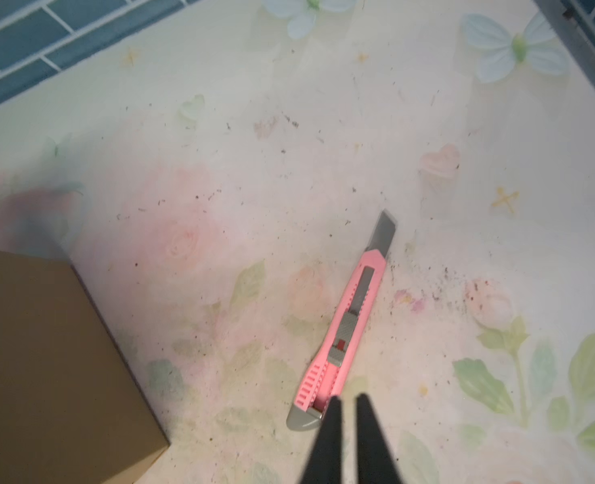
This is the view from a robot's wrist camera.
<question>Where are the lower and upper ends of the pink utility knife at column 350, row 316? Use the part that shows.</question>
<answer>column 300, row 435 and column 393, row 214</answer>
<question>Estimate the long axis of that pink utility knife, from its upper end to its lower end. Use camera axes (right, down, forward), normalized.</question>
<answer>(-0.45, 0.88, -0.15)</answer>
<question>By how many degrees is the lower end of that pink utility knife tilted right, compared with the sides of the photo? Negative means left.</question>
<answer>-23</answer>
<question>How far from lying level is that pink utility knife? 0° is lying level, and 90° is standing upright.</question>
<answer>3°.</answer>
